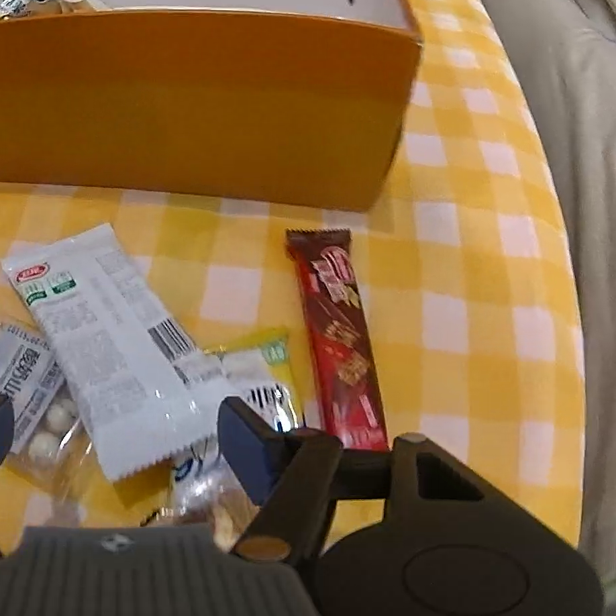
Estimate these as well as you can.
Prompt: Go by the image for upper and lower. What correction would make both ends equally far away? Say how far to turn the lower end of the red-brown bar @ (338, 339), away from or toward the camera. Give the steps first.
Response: Ends: lower (353, 456); upper (316, 223)
Axis, upper to lower (right, down, forward): [0.14, 0.87, -0.47]
Result: turn it 25 degrees away from the camera

